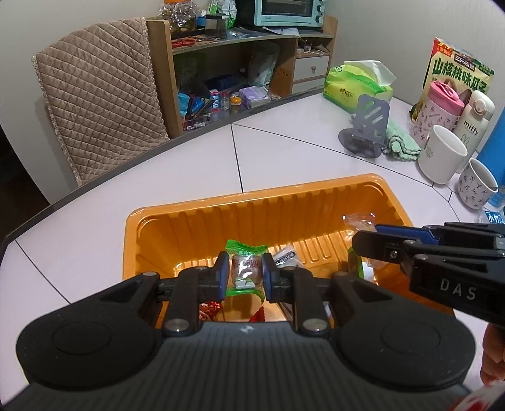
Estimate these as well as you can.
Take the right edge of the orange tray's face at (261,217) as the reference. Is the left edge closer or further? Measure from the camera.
closer
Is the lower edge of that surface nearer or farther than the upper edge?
farther
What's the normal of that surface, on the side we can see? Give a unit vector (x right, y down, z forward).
[0.23, 0.60, -0.76]
